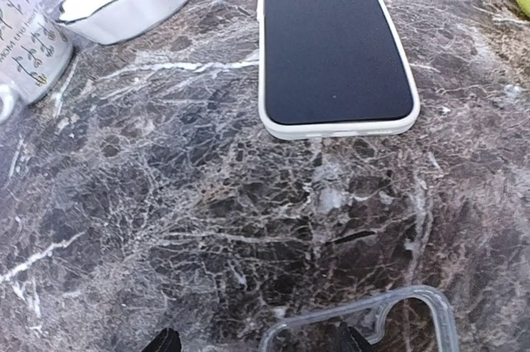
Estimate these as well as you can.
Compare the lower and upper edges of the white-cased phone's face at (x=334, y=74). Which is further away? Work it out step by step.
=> Normal (right, down, forward): [-0.21, -0.34, -0.91]
Result: the upper edge
